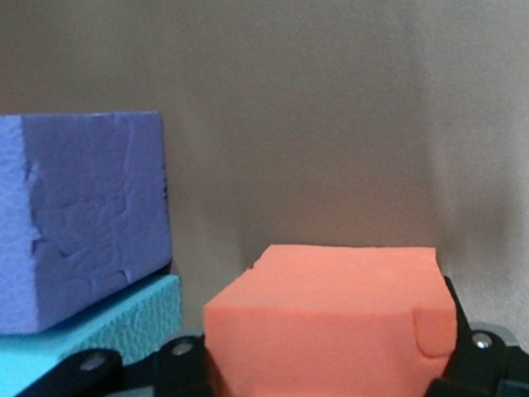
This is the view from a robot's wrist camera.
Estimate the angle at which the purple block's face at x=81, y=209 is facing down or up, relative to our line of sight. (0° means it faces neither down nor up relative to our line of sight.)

1° up

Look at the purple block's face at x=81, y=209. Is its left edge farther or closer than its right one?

closer

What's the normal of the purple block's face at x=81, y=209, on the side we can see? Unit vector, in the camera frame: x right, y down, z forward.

x=0.92, y=-0.03, z=-0.40

